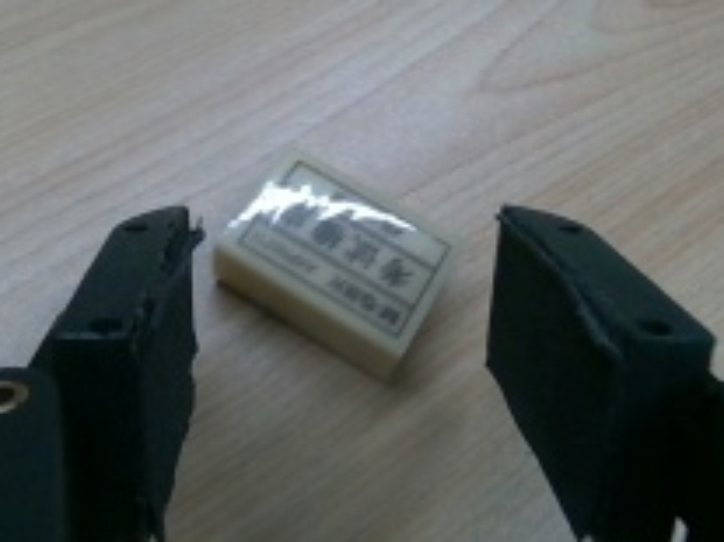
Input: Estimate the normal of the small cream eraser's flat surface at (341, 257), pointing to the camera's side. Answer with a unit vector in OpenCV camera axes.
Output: [0.23, -0.31, -0.92]
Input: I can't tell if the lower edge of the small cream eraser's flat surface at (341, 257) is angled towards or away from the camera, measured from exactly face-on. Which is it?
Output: towards the camera
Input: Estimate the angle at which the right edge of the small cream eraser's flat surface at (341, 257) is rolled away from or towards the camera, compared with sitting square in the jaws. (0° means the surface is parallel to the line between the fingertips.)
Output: 7 degrees away from the camera
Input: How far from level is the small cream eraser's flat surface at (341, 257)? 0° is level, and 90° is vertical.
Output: 7 degrees
